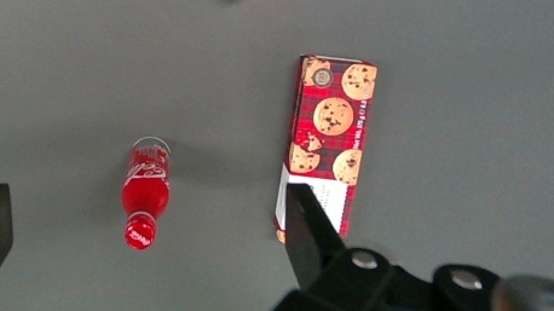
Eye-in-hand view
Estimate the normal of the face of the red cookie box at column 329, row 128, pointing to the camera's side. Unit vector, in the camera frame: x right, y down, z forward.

x=0.16, y=0.37, z=-0.91

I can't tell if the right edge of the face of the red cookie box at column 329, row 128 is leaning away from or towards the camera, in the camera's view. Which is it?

away from the camera

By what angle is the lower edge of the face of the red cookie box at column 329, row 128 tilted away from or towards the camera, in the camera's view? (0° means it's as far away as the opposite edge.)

away from the camera by 19 degrees

